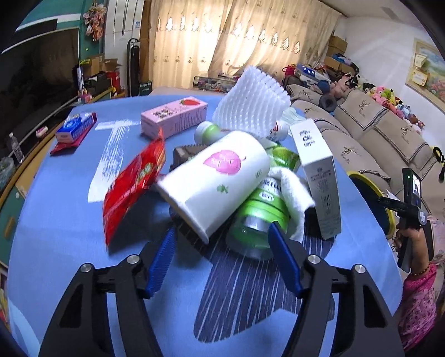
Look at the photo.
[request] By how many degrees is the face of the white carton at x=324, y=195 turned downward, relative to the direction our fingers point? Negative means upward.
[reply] 20
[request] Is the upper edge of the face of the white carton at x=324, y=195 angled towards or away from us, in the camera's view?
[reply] towards
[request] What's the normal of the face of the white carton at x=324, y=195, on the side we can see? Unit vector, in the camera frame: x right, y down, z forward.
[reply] (-0.17, 0.54, -0.82)
